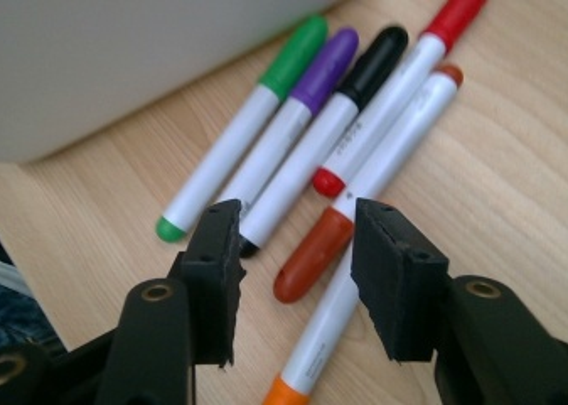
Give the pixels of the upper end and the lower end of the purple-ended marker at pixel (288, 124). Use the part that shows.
(354, 30) and (229, 208)
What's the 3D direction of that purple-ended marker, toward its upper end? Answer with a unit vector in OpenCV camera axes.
x=0.57, y=-0.82, z=0.07
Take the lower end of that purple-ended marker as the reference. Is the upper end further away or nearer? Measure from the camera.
Further away
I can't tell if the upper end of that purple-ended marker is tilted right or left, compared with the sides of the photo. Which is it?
Right
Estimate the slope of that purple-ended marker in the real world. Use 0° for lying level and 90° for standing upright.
2 deg
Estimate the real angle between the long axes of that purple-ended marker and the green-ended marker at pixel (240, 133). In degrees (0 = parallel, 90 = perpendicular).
1 deg
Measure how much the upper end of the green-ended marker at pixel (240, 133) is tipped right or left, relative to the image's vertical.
Right by 36 deg
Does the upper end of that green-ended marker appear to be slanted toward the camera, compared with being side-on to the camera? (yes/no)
No
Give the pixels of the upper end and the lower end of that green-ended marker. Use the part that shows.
(323, 18) and (162, 239)
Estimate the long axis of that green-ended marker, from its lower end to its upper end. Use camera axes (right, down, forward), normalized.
x=0.58, y=-0.81, z=0.07
